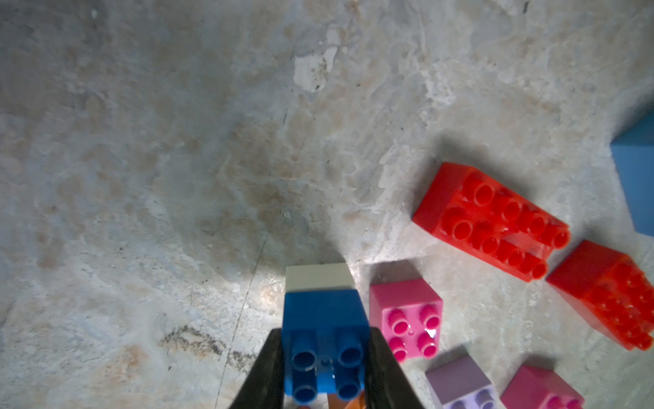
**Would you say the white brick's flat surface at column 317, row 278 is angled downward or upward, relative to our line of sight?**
up

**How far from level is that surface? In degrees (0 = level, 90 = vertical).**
89°

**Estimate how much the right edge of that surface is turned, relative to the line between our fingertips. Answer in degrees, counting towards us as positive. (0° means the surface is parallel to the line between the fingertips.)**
2

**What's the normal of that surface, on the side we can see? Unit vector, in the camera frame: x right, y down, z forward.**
x=-0.03, y=-0.96, z=-0.28

